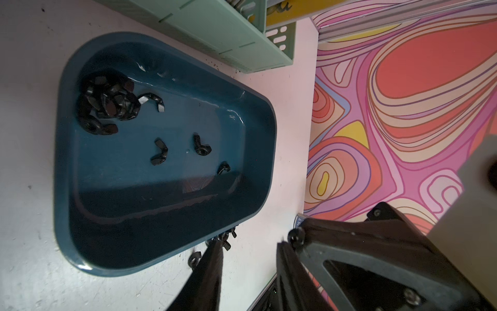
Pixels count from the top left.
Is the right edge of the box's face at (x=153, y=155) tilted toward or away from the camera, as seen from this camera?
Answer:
away from the camera
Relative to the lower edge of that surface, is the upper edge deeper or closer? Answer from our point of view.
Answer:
closer
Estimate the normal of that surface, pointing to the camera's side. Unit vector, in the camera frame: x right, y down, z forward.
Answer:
[0.80, 0.13, -0.59]
